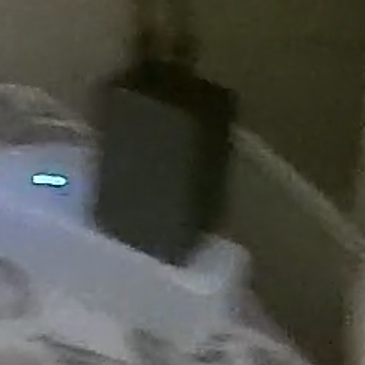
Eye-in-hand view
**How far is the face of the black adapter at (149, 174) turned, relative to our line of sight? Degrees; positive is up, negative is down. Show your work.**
Normal (right, down, forward): x=-0.40, y=0.37, z=-0.84
Result: -24

